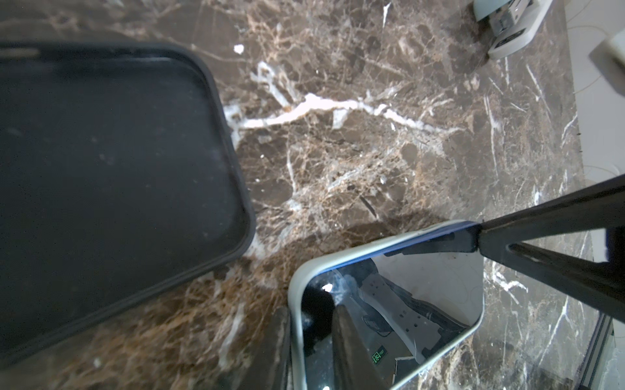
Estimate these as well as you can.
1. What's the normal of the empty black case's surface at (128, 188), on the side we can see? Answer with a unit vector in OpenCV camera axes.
(0.49, -0.03, -0.87)
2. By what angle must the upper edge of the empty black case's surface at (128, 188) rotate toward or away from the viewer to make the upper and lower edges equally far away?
Turn it 3° toward the viewer.
